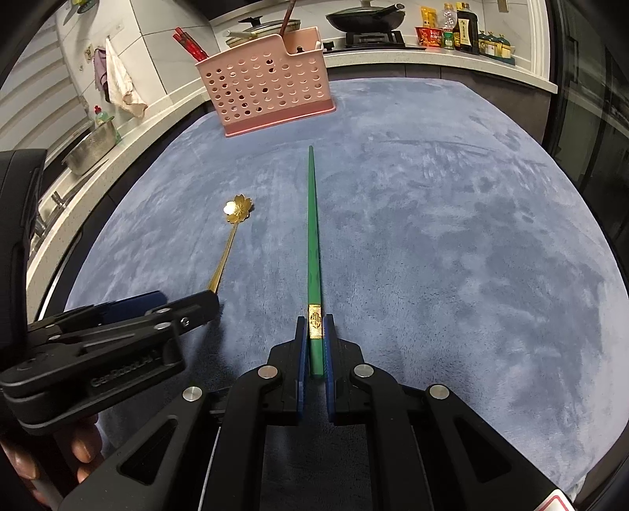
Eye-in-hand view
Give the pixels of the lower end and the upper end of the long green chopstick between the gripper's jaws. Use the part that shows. (316,376) and (310,146)
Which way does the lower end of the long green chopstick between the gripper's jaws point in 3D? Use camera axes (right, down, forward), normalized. x=0.02, y=0.76, z=-0.64
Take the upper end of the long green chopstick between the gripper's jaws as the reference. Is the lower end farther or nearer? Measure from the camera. nearer
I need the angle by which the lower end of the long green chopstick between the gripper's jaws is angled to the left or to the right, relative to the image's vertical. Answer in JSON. {"direction": "right", "degrees": 1}
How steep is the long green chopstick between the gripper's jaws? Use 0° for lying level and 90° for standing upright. 2 degrees
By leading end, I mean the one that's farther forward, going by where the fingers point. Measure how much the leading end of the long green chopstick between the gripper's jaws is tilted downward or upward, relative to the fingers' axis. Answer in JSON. {"direction": "up", "degrees": 37}
